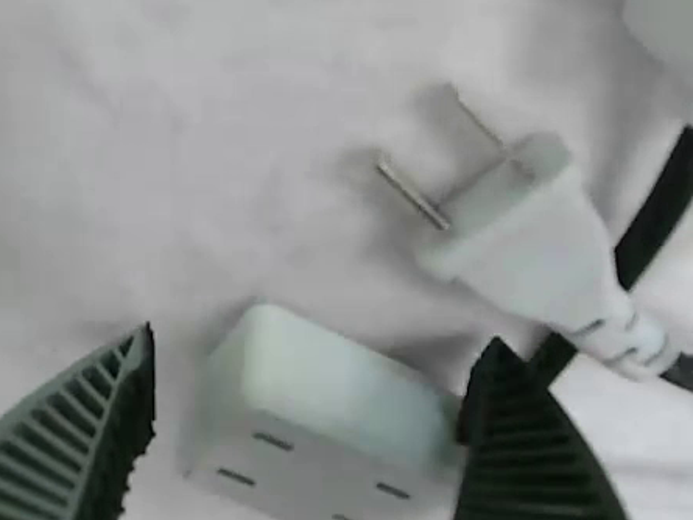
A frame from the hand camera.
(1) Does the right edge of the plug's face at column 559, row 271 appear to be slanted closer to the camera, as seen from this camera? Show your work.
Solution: Normal (right, down, forward): x=0.07, y=0.68, z=-0.73
Result: no
